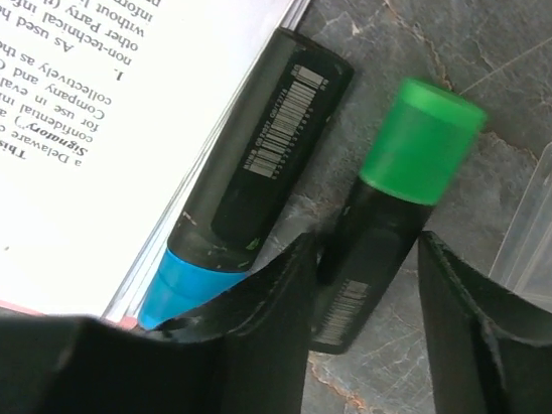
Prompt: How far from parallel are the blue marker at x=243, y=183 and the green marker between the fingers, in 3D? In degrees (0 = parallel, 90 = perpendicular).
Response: 8°

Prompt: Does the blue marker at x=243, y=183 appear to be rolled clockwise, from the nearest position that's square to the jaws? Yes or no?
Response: yes

